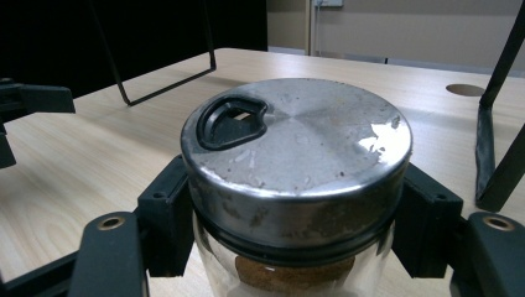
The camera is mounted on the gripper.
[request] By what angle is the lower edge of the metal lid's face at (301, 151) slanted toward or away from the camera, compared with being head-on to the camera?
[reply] Toward by 50°
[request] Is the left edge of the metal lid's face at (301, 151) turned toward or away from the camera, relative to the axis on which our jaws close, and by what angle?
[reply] Away by 2°
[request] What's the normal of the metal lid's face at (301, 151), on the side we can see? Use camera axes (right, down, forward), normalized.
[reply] (-0.03, -0.77, -0.63)
